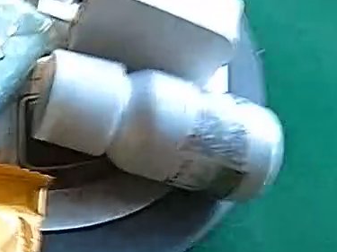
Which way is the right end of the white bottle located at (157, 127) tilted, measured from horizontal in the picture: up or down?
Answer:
down
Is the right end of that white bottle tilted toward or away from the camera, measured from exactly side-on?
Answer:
away
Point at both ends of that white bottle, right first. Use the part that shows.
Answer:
(279, 167) and (32, 91)
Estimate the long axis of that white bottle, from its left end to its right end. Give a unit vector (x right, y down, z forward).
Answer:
[0.91, 0.27, 0.31]
